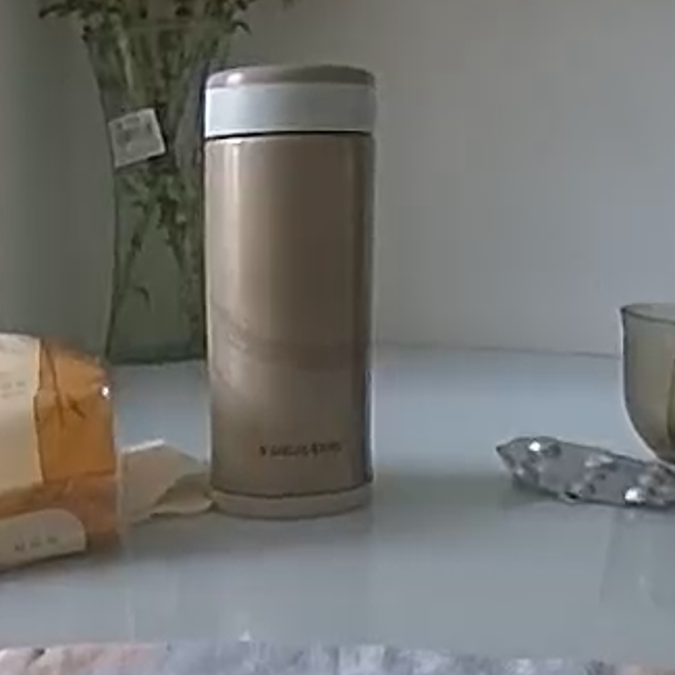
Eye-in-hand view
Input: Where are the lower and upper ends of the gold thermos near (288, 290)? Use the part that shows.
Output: (296, 518) and (282, 65)
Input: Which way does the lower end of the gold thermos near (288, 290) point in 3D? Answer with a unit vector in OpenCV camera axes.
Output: [0.03, 0.99, 0.10]
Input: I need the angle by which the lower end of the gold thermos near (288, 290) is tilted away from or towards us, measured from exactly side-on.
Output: Away from us by 4 degrees
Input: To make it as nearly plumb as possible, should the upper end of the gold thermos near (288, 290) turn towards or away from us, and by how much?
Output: Turn it towards us by 2 degrees
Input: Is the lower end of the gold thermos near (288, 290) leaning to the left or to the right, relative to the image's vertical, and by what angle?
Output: To the right by 2 degrees
